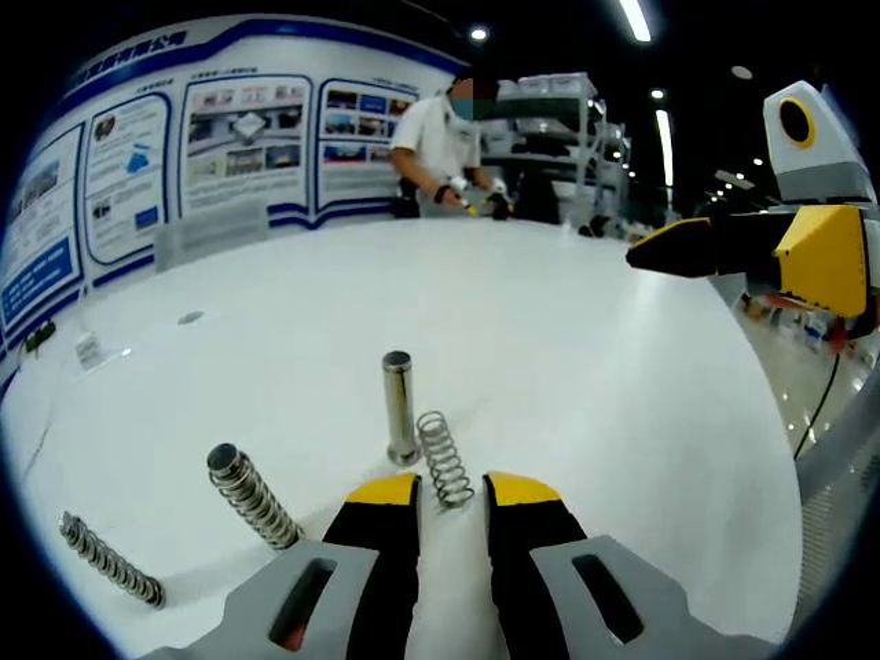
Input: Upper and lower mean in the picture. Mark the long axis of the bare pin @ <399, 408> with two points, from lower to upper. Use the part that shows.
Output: <405, 465> and <394, 351>
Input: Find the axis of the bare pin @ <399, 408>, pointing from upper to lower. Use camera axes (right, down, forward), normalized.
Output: (-0.02, 0.88, 0.48)
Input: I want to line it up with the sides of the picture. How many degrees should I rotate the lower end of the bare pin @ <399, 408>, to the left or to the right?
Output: turn it 6 degrees left
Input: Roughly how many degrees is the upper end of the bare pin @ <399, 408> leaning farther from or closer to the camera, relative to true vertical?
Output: 2 degrees closer
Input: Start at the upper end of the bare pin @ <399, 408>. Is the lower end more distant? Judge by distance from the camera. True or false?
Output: true
